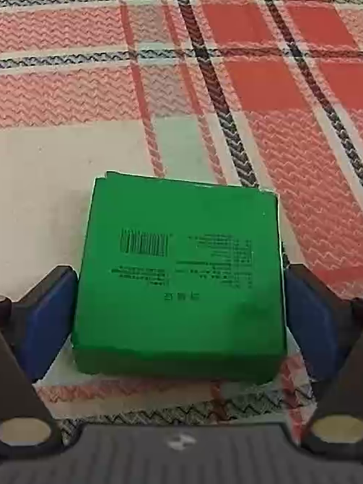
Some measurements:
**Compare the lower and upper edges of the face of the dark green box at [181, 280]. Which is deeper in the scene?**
The upper edge

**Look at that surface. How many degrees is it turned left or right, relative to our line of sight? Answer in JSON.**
{"direction": "right", "degrees": 5}

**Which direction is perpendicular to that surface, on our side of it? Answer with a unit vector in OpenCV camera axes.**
(0.08, -0.50, -0.86)

